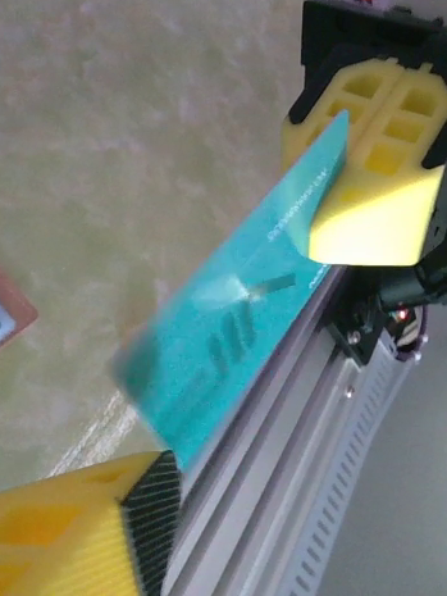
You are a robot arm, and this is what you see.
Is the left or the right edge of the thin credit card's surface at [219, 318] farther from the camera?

Right.

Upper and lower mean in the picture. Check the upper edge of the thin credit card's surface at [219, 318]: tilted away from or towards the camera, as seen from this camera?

Towards.

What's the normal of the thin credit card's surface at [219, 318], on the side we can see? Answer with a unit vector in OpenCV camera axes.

(0.81, 0.33, -0.49)

